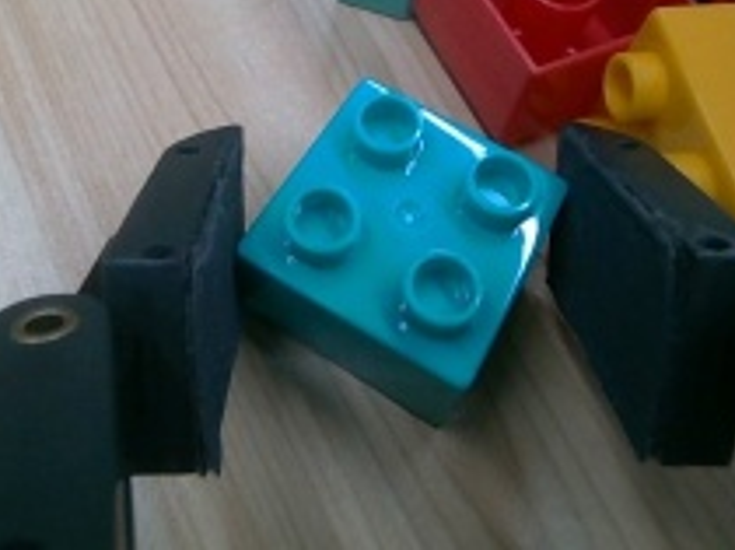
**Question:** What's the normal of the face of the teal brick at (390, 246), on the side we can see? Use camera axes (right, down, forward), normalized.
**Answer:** (0.04, -0.36, -0.93)

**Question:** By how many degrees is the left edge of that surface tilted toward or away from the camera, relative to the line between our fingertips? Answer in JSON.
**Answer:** {"direction": "none", "degrees": 0}

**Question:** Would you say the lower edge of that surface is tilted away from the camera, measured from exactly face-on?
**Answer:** No.

